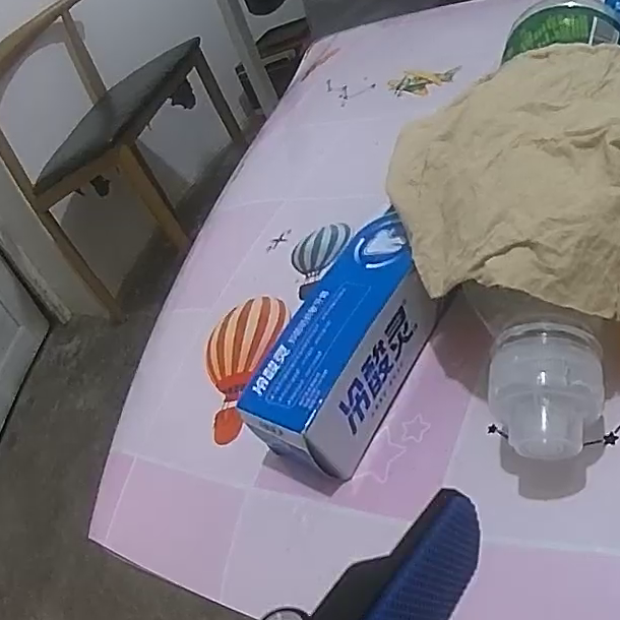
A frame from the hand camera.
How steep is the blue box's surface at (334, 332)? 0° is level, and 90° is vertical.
2 degrees.
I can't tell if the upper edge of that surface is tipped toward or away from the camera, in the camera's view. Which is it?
Away.
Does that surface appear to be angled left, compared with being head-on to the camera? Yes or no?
Yes.
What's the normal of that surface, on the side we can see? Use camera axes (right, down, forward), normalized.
(-0.45, -0.66, -0.60)
